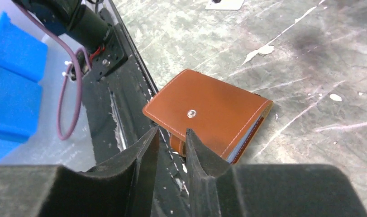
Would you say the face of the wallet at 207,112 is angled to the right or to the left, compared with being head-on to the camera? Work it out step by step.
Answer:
Normal (right, down, forward): [-0.27, -0.58, -0.77]
Result: left
